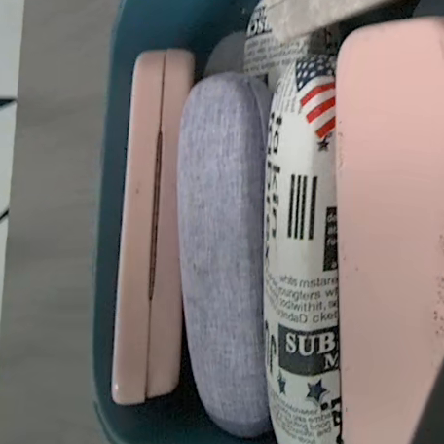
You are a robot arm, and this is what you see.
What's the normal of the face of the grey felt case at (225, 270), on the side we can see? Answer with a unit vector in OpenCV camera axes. x=-0.77, y=0.18, z=-0.61
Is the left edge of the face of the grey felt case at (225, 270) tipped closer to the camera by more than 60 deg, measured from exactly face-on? no
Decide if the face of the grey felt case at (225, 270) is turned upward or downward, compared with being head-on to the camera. down
